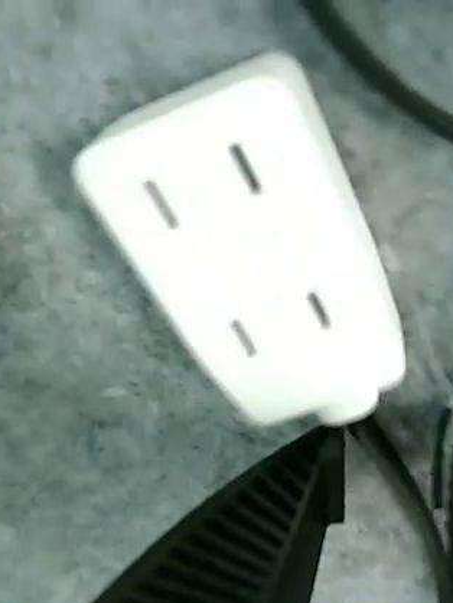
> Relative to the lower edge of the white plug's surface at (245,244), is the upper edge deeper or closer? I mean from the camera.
Closer
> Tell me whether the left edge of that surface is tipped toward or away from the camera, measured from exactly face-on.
Away from the camera
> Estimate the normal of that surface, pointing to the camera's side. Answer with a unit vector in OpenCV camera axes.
(-0.16, 0.44, -0.88)
